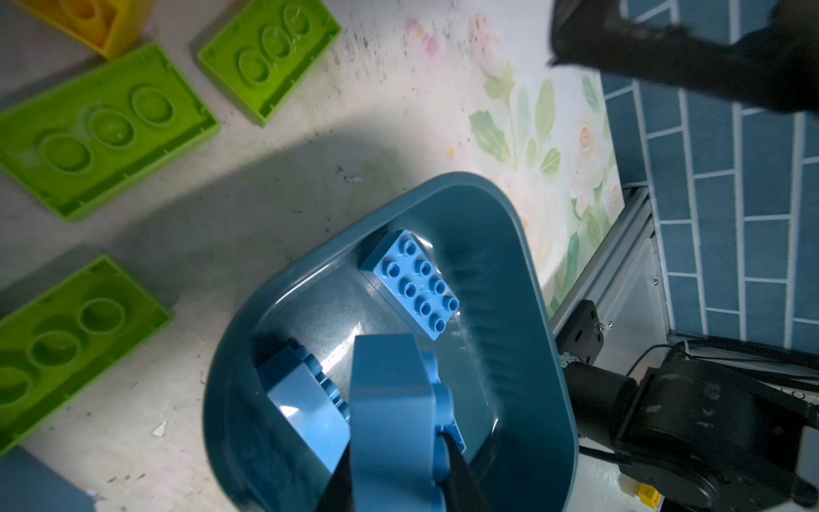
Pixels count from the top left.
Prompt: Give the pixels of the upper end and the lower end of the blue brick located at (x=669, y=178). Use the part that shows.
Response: (x=664, y=134) and (x=674, y=220)

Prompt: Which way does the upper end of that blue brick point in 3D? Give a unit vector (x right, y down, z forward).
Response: [-0.48, -0.80, -0.36]

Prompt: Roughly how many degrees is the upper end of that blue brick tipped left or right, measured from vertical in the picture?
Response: left by 6 degrees

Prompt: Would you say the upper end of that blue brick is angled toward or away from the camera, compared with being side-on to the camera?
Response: toward

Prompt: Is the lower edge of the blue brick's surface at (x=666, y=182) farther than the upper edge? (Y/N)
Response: Y

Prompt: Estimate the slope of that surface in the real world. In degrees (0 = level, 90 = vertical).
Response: 86 degrees

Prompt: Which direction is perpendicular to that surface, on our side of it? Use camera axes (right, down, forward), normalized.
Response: [-0.61, 0.60, -0.51]

